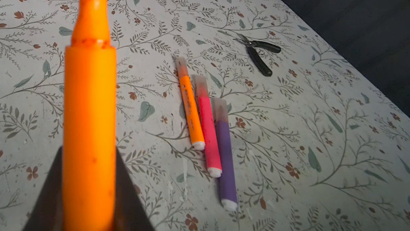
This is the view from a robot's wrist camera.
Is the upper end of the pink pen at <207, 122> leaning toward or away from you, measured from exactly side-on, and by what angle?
31° away.
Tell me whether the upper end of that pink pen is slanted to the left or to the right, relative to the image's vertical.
Left.
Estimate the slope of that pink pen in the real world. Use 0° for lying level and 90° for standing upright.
2°.
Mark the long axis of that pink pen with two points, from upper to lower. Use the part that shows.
<198, 74> and <217, 177>
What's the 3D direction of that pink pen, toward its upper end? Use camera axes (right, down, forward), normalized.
x=-0.09, y=-0.85, z=0.52
